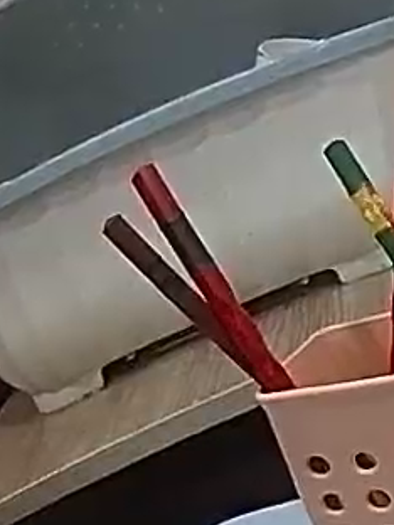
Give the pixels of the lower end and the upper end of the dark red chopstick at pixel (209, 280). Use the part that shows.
(282, 394) and (140, 165)
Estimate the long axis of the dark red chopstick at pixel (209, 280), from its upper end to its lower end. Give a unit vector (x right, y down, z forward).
[0.57, 0.82, -0.03]
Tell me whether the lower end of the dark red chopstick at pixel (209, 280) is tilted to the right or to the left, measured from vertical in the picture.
to the right
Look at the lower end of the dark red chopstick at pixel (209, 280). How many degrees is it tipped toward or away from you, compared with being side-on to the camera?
toward me by 1 degree
